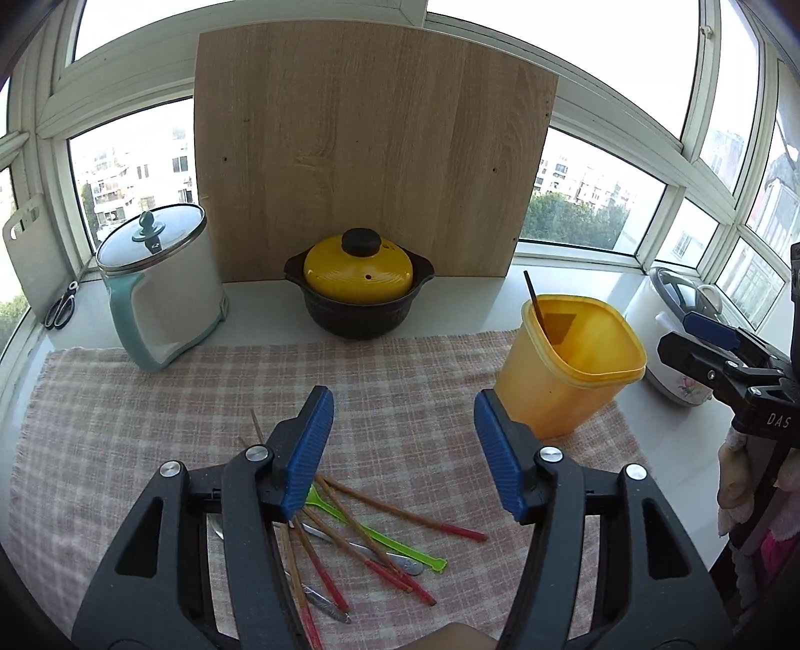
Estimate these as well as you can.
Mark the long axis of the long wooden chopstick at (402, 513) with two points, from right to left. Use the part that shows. (487, 538) and (321, 478)
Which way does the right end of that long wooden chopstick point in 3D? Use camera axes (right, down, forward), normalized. (0.93, 0.33, -0.17)
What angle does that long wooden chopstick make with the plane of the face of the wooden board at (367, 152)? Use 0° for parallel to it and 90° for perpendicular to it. 33°.
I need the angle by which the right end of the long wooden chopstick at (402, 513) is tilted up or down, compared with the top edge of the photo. Down by 20°.
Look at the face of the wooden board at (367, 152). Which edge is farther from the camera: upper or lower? Lower.
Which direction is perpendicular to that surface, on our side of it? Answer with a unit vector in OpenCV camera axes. (0.22, 0.64, -0.74)
